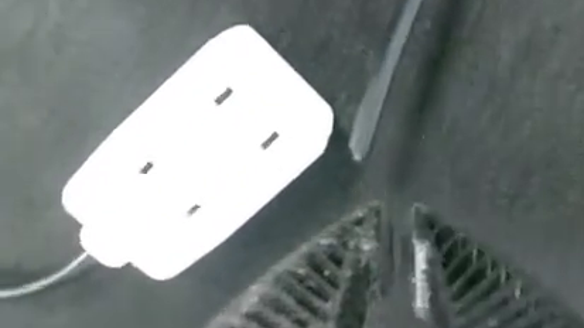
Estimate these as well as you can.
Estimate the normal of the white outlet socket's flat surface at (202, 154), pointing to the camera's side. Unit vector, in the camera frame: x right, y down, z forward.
(-0.22, 0.11, -0.97)

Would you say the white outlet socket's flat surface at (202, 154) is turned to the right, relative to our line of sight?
no

